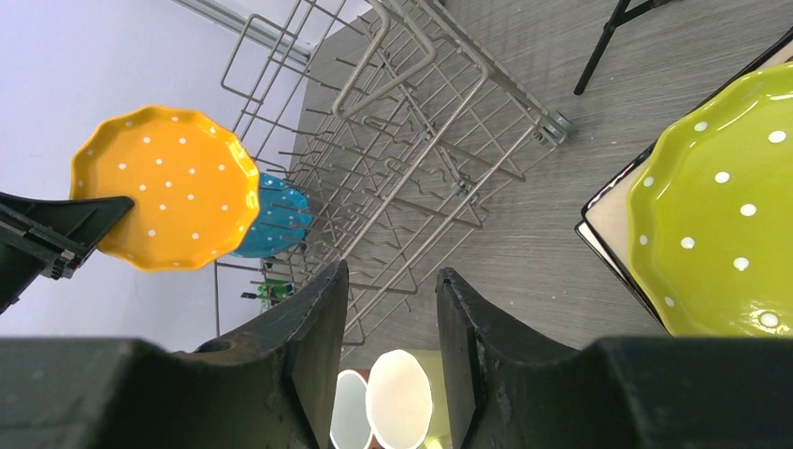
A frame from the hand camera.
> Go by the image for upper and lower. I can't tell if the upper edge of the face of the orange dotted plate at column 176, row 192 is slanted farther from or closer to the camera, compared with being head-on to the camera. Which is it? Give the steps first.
Normal (right, down, forward): x=0.41, y=-0.14, z=-0.90
Result: Farther from the camera.
